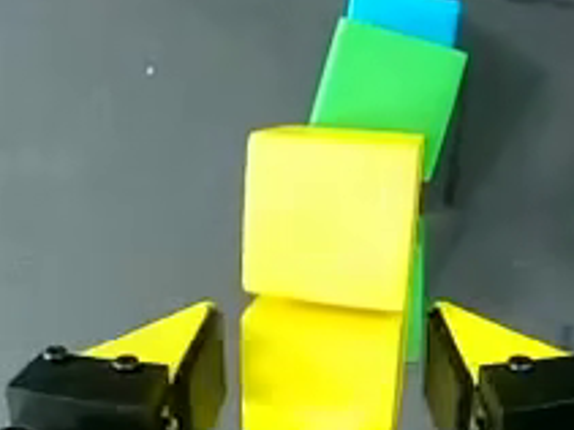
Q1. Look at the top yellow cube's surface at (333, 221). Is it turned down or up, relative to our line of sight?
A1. down

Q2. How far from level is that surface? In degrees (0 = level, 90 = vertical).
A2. 1 degree

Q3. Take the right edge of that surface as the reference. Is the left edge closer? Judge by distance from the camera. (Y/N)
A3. N

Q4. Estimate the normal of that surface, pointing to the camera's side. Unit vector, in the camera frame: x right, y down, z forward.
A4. x=-0.28, y=0.20, z=-0.94

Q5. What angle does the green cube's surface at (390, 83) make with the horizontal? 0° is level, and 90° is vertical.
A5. 1 degree

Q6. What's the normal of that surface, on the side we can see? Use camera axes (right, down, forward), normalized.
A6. x=-0.28, y=0.23, z=-0.93

